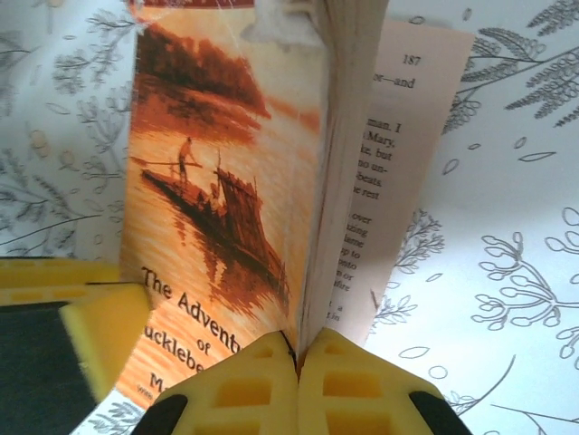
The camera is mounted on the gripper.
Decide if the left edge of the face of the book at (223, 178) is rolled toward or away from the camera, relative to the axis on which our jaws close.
away

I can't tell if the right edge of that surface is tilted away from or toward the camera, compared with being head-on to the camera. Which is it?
toward

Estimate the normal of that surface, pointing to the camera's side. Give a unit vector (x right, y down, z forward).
[-0.55, 0.17, -0.82]

